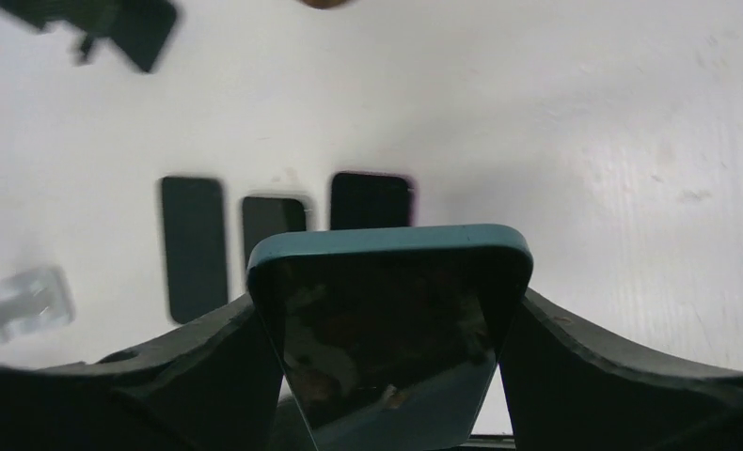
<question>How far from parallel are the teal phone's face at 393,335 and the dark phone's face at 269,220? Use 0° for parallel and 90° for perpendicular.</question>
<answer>37°.</answer>
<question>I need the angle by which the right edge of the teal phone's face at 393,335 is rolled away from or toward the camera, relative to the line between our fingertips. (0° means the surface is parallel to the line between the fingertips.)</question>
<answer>Away by 4°.</answer>
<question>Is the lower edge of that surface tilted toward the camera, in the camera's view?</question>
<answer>No.</answer>
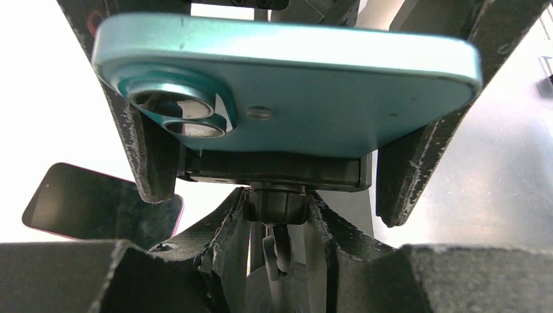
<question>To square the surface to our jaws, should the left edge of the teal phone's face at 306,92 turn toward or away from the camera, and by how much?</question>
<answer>Turn it toward the camera by 3°.</answer>
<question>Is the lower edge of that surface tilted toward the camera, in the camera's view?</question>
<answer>No.</answer>
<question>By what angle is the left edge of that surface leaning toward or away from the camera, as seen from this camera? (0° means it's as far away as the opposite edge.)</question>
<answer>Away by 2°.</answer>
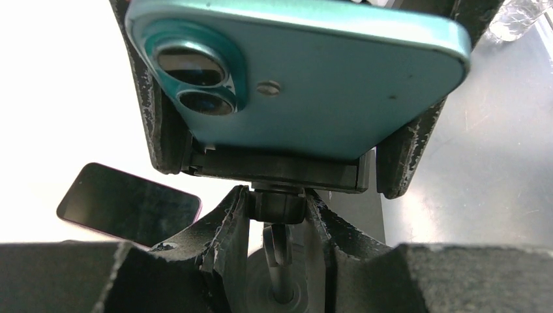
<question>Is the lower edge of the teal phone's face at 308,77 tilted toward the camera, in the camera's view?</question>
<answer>No.</answer>
